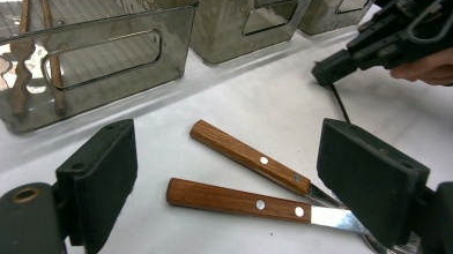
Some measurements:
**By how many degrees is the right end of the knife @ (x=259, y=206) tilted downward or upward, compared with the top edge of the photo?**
10° down.

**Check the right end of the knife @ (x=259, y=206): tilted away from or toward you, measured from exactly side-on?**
Away.

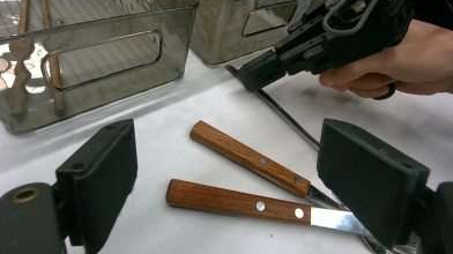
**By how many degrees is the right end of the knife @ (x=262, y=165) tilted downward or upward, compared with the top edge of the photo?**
30° down.

